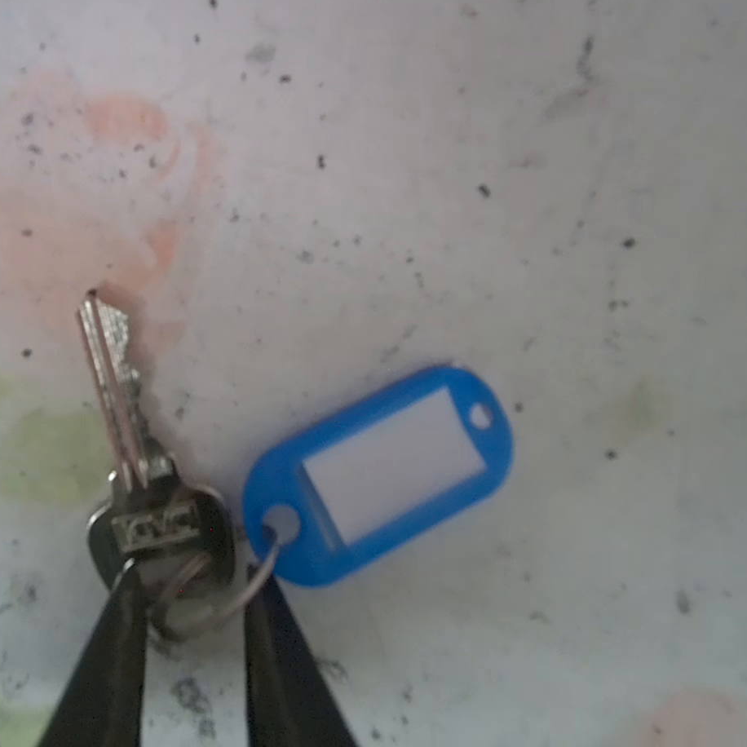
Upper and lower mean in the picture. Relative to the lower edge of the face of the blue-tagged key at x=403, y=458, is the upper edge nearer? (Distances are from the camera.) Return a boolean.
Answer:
true
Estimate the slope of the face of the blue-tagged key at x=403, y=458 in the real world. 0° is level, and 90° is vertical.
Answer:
2°
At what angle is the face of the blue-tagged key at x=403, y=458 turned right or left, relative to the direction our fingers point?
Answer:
4° right
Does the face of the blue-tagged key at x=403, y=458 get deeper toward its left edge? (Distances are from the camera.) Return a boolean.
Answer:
false
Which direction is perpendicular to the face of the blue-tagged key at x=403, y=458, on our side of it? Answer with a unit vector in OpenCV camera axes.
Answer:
[0.37, 0.30, -0.88]
